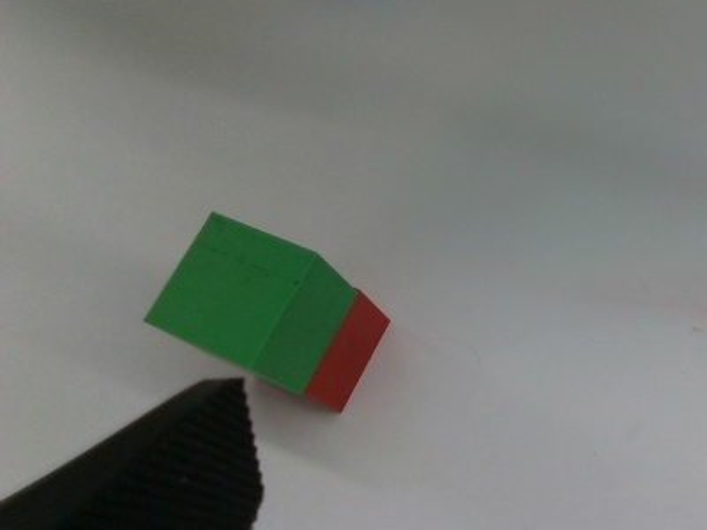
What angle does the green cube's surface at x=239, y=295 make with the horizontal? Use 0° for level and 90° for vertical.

5°.

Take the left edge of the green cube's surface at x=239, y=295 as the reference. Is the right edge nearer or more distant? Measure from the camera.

Nearer.

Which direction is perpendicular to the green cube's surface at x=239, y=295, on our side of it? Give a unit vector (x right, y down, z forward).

(-0.33, -0.28, -0.90)

